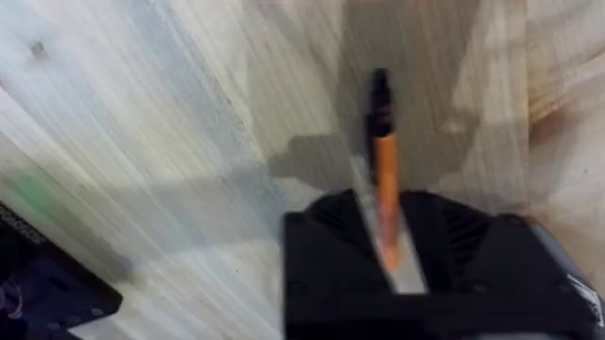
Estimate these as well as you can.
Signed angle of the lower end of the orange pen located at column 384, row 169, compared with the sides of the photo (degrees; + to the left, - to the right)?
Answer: -4
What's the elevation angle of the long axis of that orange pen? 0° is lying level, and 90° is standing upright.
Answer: 7 deg.
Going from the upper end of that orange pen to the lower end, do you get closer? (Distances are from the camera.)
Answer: No.
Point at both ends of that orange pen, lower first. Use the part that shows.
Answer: column 391, row 269 and column 377, row 69
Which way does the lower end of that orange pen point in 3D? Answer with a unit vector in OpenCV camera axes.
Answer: [0.18, 0.85, 0.49]
